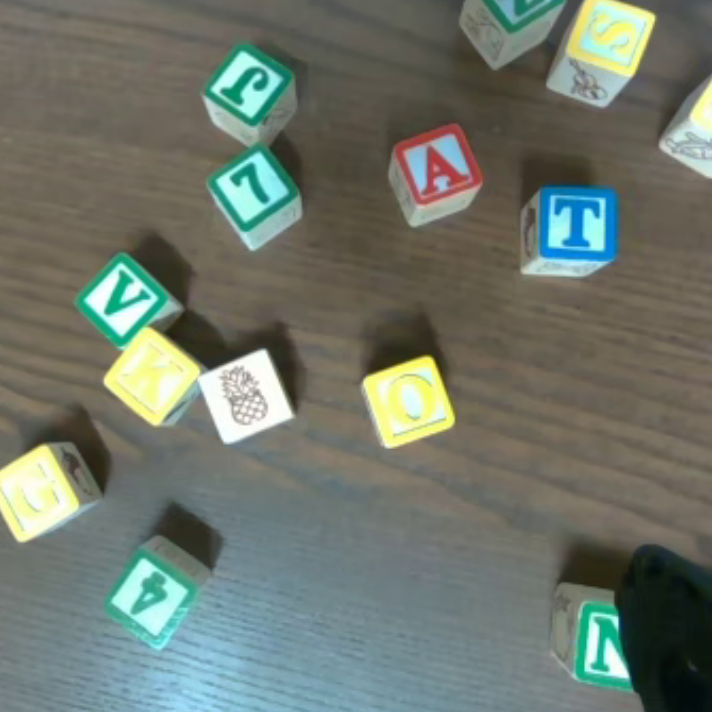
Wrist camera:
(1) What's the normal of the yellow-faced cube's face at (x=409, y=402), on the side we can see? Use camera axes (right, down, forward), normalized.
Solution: (0.03, -0.07, -1.00)
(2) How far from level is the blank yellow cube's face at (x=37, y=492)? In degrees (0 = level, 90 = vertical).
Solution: 1°
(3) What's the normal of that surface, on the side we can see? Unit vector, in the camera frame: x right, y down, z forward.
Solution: (0.03, -0.09, -1.00)
